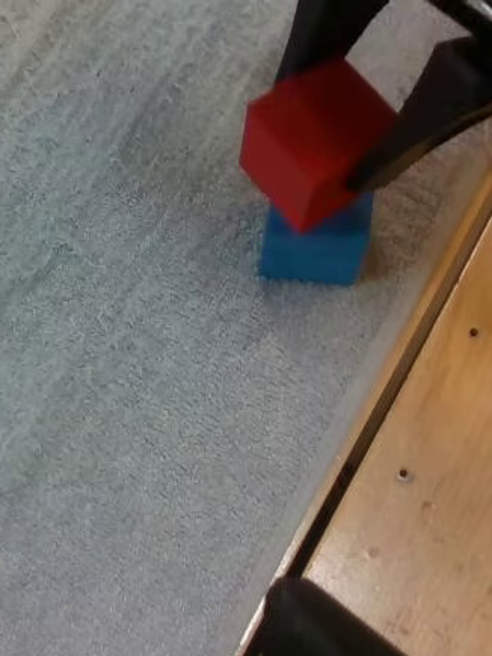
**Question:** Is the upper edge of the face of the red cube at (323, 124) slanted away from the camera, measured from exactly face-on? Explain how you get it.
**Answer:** Normal (right, down, forward): x=0.05, y=-0.28, z=-0.96
Result: yes

